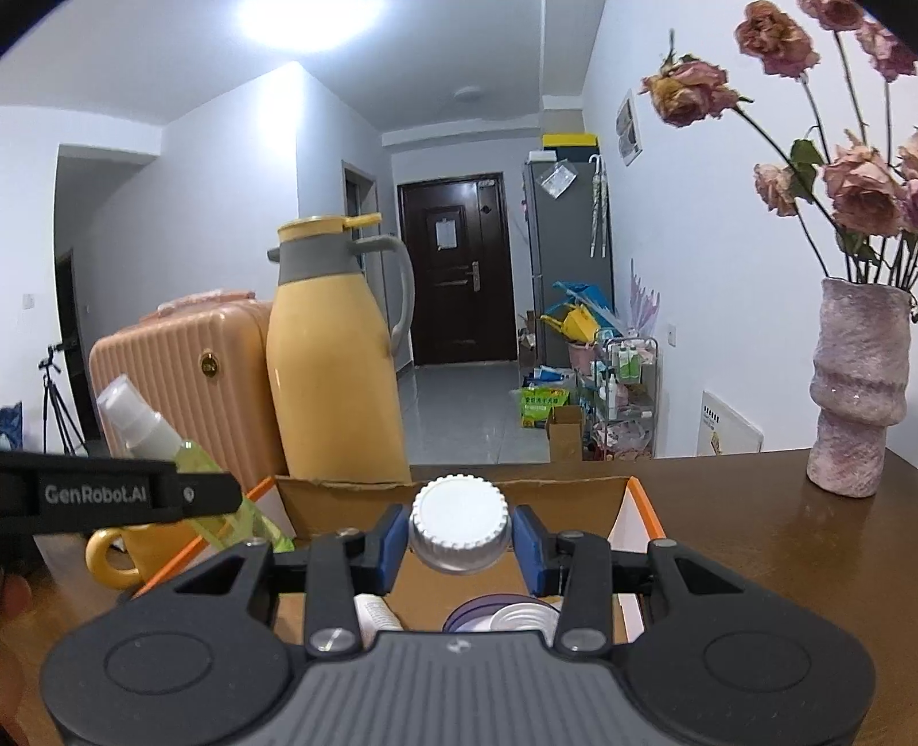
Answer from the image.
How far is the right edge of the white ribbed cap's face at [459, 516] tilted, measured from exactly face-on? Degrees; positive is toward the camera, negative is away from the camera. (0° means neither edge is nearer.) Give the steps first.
Normal (right, down, forward): x=0.02, y=-0.84, z=-0.55
Result: -2

